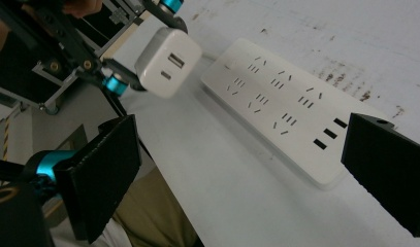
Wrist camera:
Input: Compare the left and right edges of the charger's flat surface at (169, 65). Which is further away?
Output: right
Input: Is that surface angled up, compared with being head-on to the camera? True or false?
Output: false
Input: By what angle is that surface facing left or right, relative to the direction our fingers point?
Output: 20° right
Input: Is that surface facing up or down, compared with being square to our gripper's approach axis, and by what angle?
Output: 6° down
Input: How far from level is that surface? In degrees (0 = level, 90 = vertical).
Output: 68°
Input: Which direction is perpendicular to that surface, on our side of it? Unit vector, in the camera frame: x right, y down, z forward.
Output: (0.32, 0.38, -0.87)
